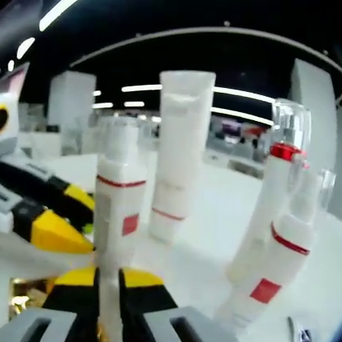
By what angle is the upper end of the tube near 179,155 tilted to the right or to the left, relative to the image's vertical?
To the right by 9 degrees.
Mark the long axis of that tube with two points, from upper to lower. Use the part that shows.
187,68 and 160,241
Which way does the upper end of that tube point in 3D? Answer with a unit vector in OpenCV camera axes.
(0.18, -0.97, -0.15)
